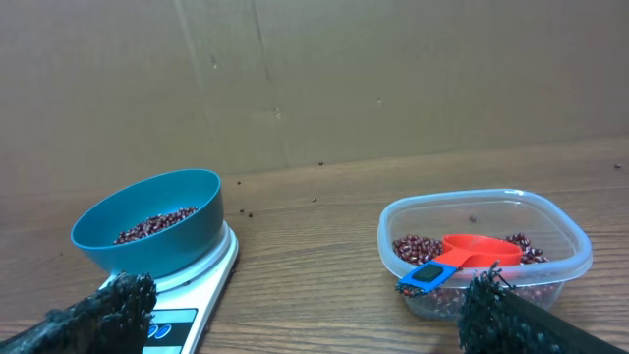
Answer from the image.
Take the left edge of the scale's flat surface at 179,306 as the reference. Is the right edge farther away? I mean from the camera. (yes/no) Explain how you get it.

Normal (right, down, forward): (-0.14, -0.85, -0.51)
Result: No.

